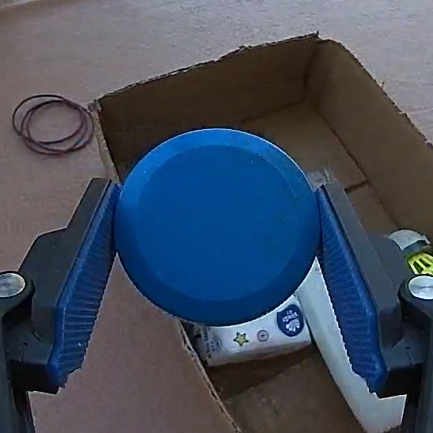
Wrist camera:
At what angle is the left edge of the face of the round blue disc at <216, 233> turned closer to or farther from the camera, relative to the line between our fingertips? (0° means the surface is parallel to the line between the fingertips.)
closer to the camera by 1°
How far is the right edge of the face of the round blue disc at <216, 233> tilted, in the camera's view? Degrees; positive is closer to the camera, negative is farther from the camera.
-2
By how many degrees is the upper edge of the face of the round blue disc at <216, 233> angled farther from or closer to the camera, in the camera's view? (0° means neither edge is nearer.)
farther from the camera by 7°
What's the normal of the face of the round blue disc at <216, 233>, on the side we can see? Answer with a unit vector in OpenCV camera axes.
(0.03, -0.16, -0.99)
